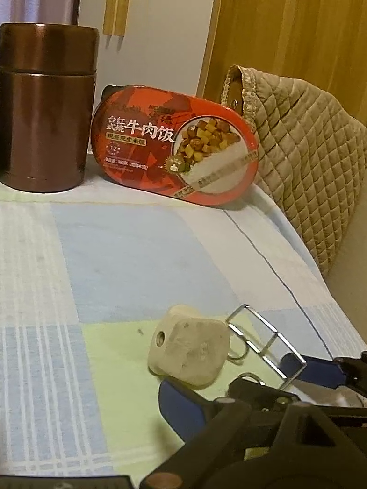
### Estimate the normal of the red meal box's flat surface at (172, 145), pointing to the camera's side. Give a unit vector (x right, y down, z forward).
[0.09, 0.30, -0.95]

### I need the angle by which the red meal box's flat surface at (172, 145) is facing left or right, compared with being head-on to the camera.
4° right

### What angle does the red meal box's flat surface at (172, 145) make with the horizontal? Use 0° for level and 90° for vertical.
73°

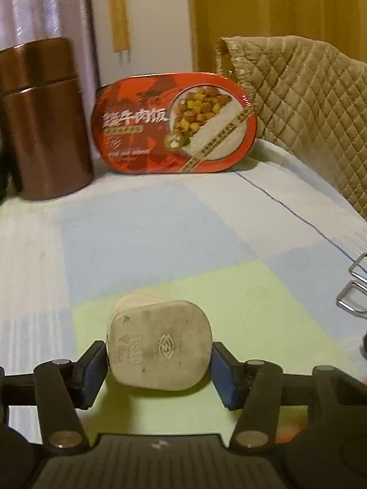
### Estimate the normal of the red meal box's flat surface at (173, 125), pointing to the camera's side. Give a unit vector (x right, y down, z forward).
[-0.05, 0.30, -0.95]

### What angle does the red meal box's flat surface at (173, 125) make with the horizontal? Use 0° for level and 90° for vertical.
74°

